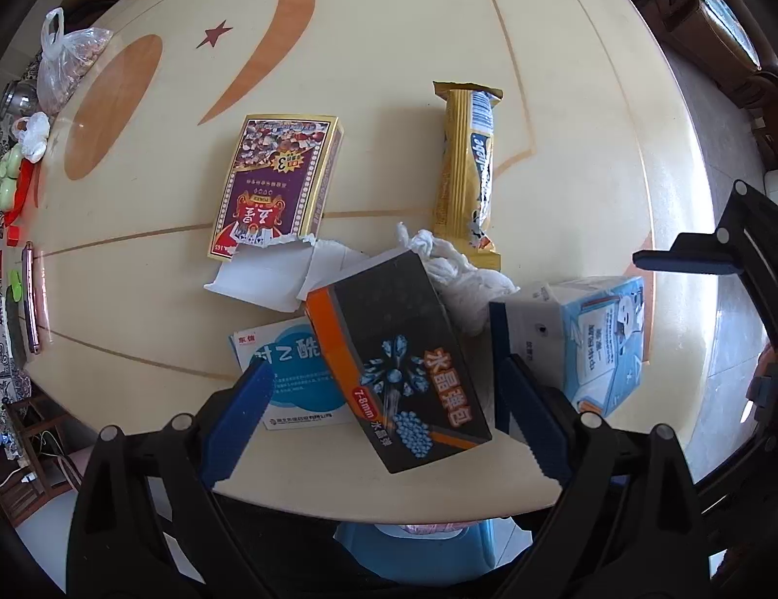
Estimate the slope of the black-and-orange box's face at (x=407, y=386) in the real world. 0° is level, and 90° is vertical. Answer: 5°.
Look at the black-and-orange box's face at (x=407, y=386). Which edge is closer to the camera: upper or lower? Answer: Upper.
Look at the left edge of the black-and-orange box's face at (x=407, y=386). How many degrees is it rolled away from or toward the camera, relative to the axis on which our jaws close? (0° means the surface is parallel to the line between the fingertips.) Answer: 2° away.
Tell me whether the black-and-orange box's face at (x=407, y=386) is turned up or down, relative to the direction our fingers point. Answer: Up.
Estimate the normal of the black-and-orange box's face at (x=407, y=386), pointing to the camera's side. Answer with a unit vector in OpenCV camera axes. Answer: [-0.02, 0.17, -0.98]
